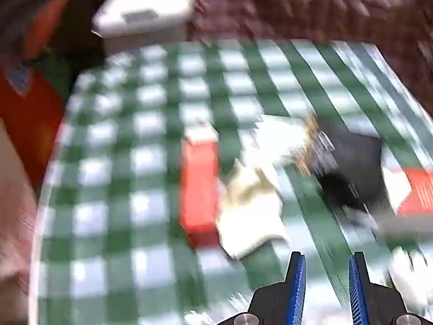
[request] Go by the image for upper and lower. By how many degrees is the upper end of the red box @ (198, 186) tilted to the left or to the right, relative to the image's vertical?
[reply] 0 deg
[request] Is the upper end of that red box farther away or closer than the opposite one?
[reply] Farther away
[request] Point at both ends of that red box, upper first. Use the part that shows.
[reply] (200, 124) and (199, 247)
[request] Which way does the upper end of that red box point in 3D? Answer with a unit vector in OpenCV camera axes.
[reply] [-0.02, -0.74, 0.68]
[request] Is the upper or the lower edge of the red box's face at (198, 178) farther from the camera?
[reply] The upper edge
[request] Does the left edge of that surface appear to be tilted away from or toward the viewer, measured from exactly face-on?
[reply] Away from the viewer
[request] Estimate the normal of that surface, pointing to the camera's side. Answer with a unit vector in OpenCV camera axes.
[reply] [-0.14, -0.68, -0.72]
